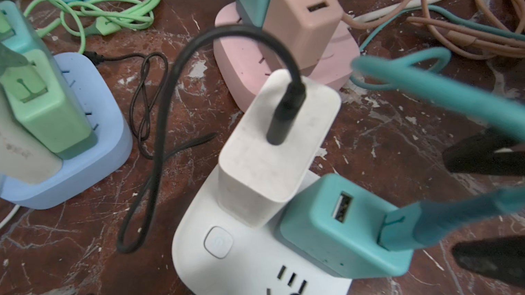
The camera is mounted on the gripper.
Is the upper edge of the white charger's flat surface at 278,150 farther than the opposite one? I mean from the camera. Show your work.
Normal (right, down, forward): x=0.18, y=-0.44, z=-0.88
Result: yep
